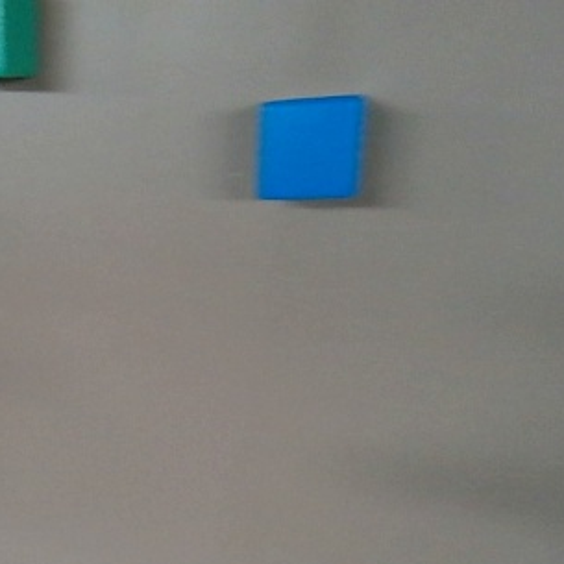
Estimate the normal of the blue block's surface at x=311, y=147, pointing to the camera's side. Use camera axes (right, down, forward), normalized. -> (-0.12, 0.17, -0.98)
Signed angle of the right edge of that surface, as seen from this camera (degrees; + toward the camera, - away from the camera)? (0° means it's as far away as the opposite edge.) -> 5
